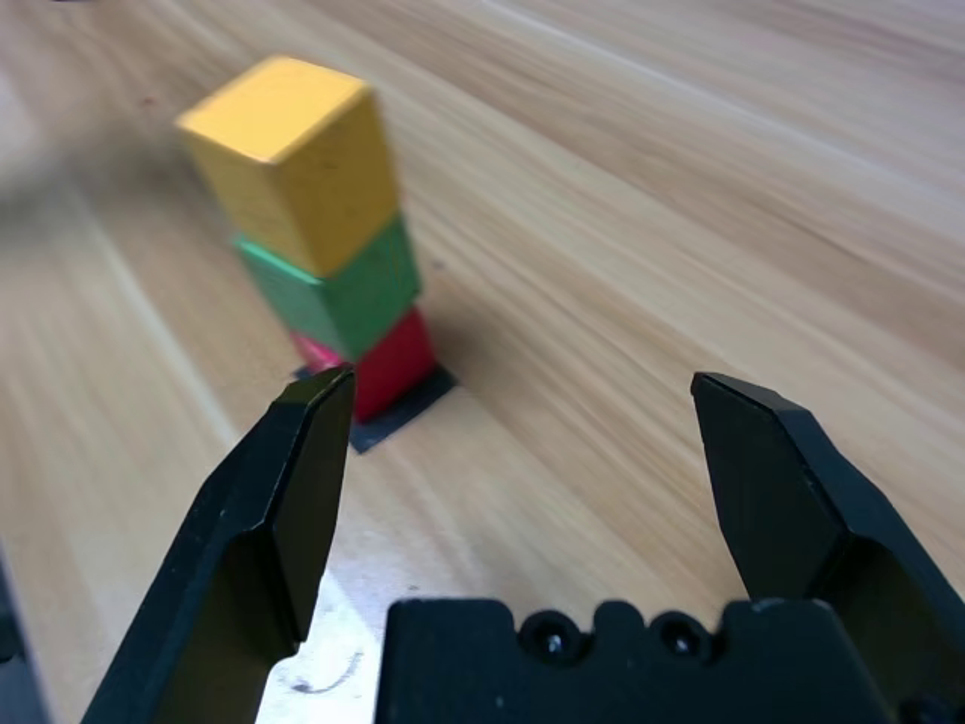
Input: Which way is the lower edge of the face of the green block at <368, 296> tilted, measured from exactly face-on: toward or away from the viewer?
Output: away
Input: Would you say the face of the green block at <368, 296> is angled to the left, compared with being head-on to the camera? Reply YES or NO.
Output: NO
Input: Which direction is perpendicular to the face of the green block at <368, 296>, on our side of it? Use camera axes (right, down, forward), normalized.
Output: x=0.75, y=0.48, z=-0.46
